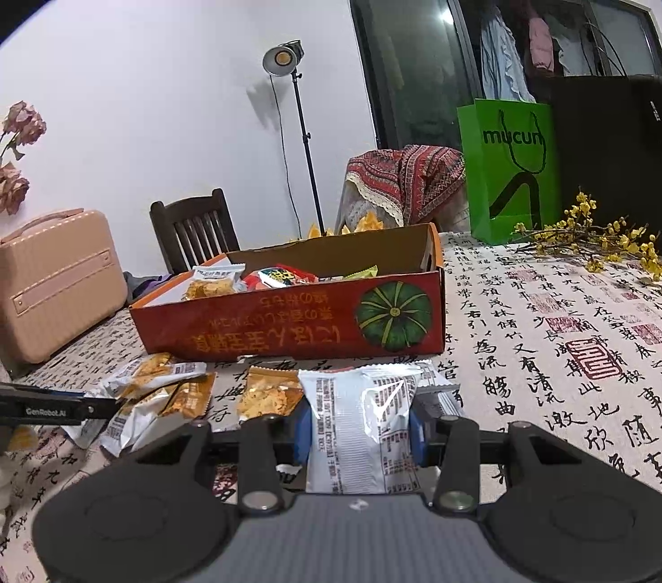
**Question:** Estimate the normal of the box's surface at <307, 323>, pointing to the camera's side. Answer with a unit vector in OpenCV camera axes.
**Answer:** x=-0.23, y=0.41, z=-0.88

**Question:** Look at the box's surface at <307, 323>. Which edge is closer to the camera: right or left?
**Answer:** right

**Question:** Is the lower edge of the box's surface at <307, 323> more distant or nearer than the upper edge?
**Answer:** more distant

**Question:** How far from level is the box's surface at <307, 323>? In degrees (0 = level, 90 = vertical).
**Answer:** 87°

